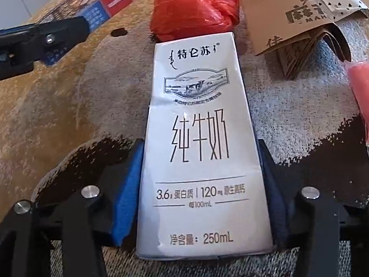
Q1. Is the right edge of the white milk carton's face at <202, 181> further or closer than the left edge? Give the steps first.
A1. Normal (right, down, forward): [-0.20, -0.50, -0.84]
Result: Closer.

